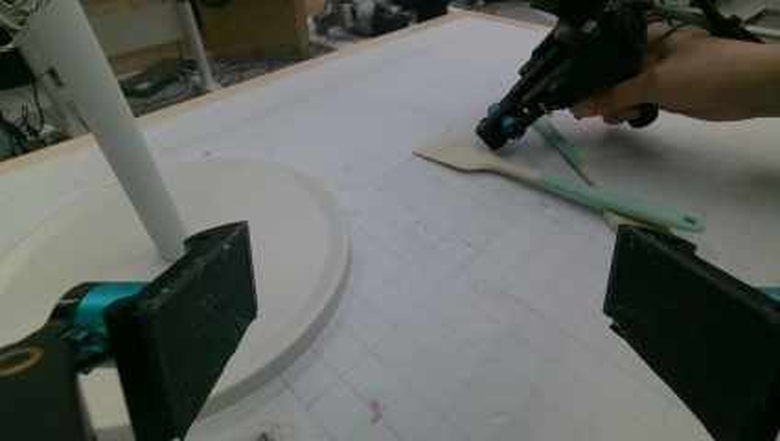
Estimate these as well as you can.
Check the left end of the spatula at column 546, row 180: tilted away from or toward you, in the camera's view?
away

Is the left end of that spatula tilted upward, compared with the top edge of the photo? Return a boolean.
true

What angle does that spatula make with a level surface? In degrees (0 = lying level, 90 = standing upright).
6 degrees

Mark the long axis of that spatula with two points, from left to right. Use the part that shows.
column 418, row 140 and column 703, row 229

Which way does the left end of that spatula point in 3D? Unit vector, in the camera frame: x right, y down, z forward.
x=-0.73, y=-0.36, z=0.58

